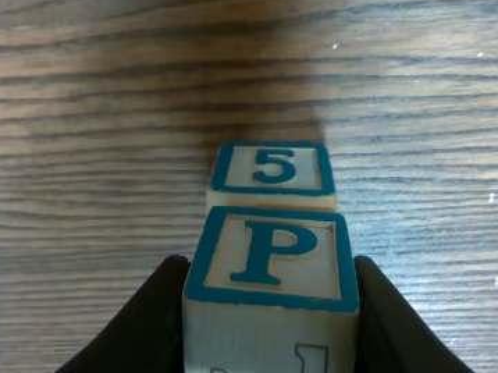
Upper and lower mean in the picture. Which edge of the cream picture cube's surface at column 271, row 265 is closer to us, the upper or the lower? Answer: the lower edge
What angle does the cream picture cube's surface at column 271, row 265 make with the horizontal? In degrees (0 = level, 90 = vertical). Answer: 87°
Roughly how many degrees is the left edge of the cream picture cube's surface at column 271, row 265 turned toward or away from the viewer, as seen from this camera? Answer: 4° toward the viewer
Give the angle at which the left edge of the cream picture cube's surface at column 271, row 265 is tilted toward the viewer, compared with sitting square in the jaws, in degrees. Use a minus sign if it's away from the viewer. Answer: 1
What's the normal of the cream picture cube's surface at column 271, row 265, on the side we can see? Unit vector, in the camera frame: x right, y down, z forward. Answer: (0.02, -0.85, -0.52)
